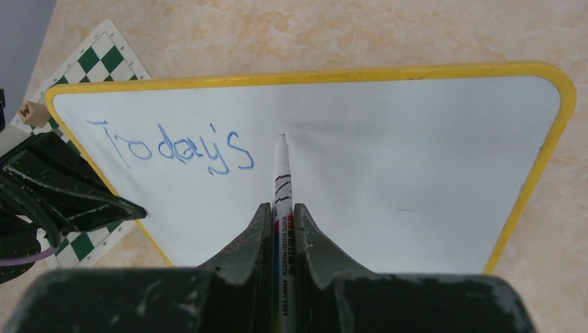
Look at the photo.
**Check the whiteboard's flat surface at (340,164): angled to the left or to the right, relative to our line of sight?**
left

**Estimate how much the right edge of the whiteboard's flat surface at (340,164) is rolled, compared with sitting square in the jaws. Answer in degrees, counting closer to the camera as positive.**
14

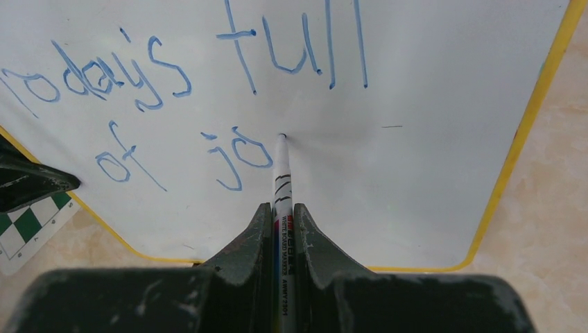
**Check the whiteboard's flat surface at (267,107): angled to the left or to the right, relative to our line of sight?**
left

